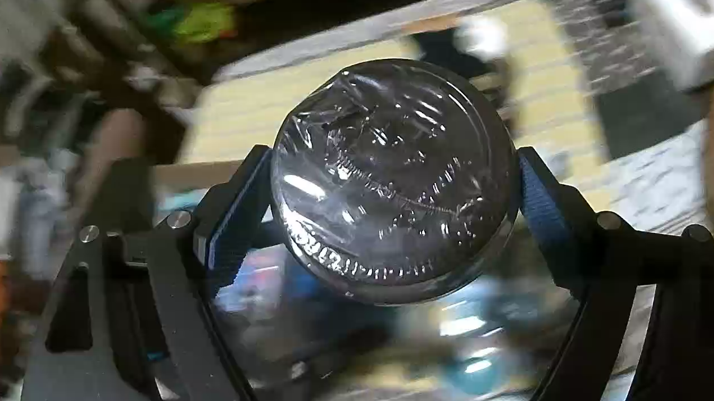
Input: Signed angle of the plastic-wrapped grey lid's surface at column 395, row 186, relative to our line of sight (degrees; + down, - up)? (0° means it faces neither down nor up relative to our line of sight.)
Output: -16
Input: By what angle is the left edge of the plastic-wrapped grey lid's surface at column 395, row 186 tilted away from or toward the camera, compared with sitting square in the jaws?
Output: away from the camera by 4 deg
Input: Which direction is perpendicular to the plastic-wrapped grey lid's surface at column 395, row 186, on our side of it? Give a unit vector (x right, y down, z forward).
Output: x=-0.15, y=-0.23, z=-0.96
